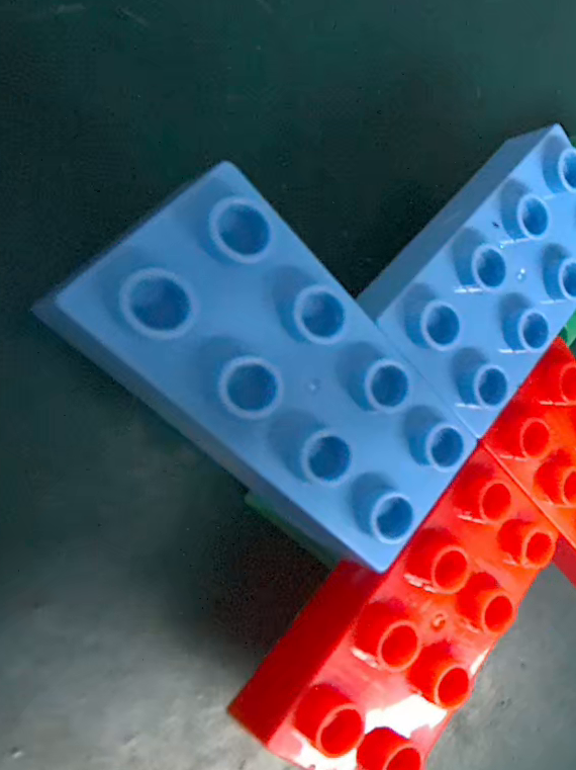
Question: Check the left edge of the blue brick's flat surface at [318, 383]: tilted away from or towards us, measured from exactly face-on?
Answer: towards

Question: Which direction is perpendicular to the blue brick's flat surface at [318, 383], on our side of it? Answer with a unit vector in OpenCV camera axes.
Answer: [0.30, -0.04, -0.95]

